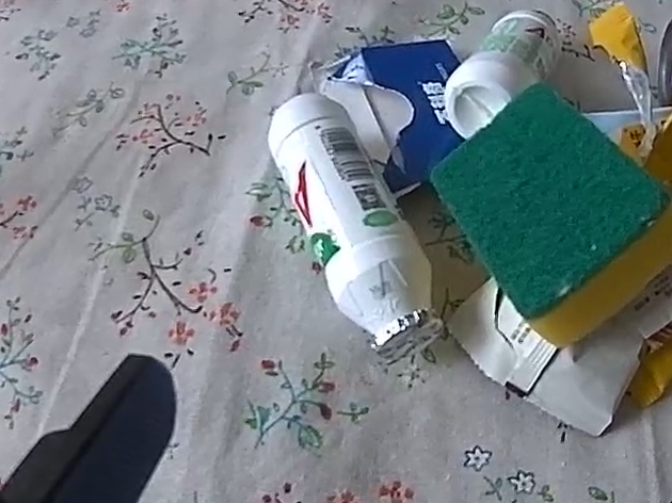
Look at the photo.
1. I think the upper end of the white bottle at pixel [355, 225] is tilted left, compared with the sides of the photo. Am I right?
yes
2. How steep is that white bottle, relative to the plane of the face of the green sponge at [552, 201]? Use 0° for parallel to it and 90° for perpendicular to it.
19°
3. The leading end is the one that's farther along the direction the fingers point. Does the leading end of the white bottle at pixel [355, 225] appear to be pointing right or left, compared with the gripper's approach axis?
left
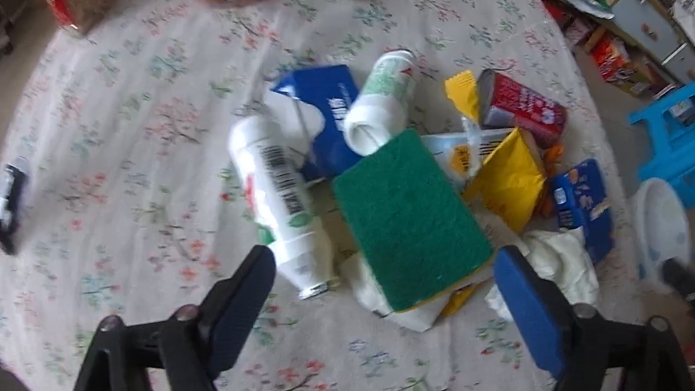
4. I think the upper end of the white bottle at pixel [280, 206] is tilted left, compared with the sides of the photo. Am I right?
yes
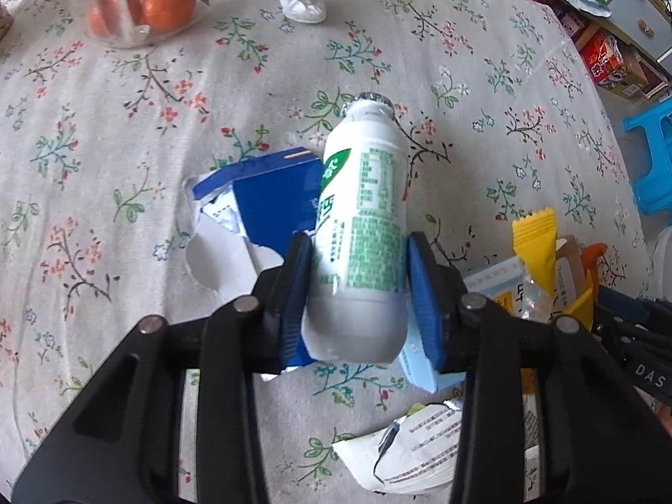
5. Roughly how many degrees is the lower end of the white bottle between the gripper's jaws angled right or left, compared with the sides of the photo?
left by 4°
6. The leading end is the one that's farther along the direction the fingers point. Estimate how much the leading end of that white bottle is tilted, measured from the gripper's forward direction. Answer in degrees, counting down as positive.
-37
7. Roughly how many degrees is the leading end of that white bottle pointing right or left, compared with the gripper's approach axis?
right by 5°
